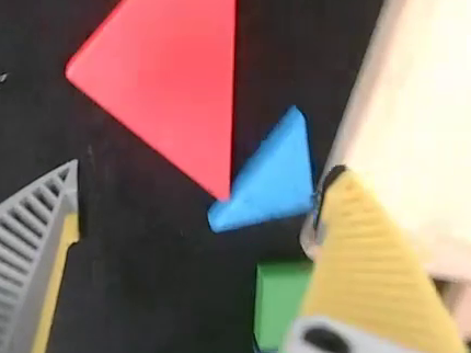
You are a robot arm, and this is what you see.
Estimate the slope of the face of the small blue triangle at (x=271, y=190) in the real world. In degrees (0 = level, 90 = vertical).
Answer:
2 degrees
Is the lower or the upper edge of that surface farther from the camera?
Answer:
lower
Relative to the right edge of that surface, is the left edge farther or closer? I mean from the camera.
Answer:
closer
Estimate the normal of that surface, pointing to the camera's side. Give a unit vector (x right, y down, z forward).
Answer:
(0.18, 0.55, -0.82)
